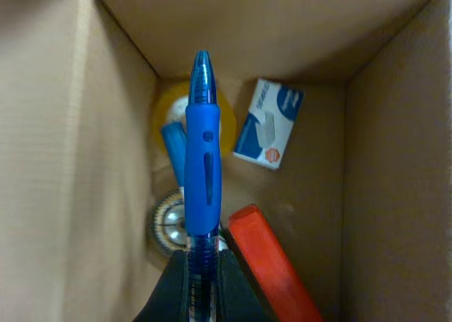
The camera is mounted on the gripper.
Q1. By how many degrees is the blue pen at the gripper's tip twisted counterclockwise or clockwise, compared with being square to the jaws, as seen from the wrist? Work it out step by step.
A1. Ends: upper (x=202, y=51); lower (x=203, y=320)
Axis, lower to upper (right, down, forward): [-0.01, -1.00, 0.03]
Fingers: [-0.06, -0.44, 0.90]
Result: counterclockwise by 1 degree

